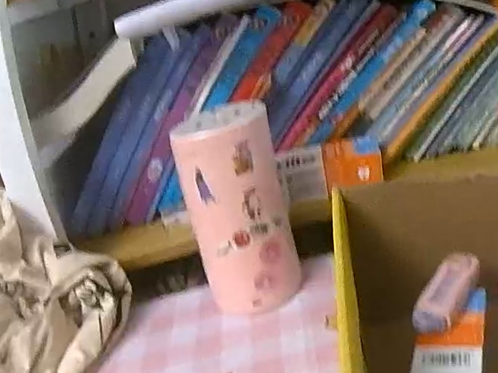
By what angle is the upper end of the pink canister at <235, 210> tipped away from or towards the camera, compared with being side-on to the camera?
towards the camera by 22 deg
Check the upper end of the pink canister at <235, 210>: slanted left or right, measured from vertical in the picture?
left
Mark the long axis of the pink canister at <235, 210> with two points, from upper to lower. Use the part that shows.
<210, 109> and <267, 310>
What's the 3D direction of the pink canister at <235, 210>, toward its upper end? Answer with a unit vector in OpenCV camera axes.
[-0.27, -0.90, -0.34]
